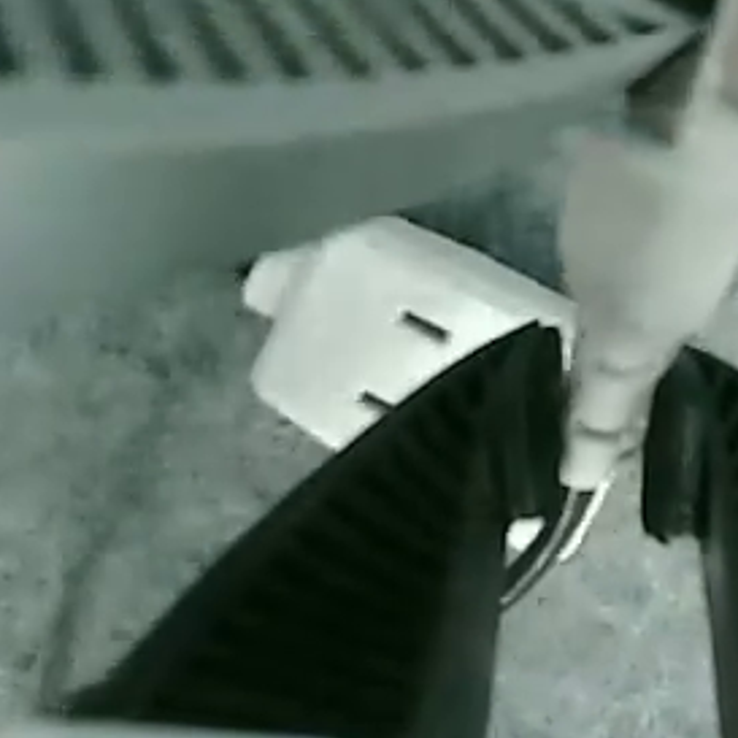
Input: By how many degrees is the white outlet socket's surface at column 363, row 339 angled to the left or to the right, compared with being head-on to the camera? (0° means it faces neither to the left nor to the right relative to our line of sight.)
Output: 19 degrees left
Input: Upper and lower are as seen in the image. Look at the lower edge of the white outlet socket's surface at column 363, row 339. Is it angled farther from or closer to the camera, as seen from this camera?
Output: Farther
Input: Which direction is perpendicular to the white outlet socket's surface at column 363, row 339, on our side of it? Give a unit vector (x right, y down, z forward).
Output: x=-0.31, y=0.17, z=-0.94
